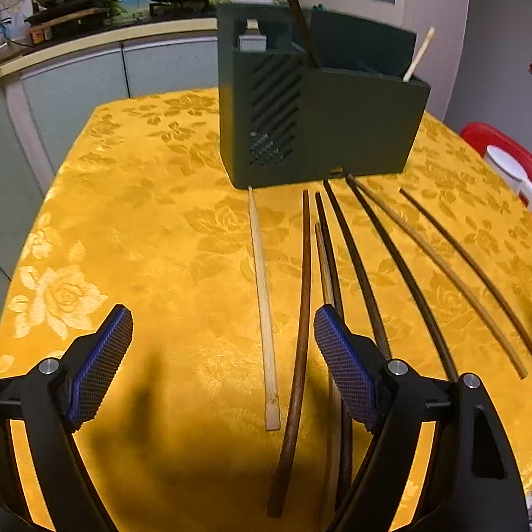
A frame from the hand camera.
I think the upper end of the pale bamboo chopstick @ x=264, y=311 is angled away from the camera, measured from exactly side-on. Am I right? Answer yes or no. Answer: yes
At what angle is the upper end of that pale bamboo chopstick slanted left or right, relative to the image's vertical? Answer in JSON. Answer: {"direction": "left", "degrees": 6}
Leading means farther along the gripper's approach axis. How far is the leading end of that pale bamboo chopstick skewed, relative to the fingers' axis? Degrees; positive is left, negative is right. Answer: 0
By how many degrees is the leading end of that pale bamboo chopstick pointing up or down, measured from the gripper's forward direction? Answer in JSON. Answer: {"direction": "up", "degrees": 32}
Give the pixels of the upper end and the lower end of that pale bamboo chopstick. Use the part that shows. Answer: x=250, y=190 and x=273, y=430
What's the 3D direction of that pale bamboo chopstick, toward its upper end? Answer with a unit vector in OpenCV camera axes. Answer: x=-0.10, y=-0.80, z=0.59
